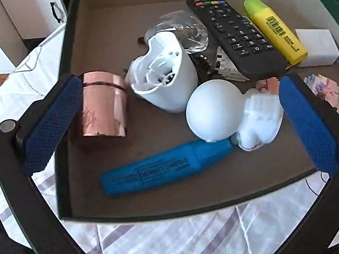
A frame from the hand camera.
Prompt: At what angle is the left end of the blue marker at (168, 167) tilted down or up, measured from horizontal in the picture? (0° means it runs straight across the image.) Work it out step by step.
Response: Ends: left (102, 186); right (232, 140)
Result: Down by 19°

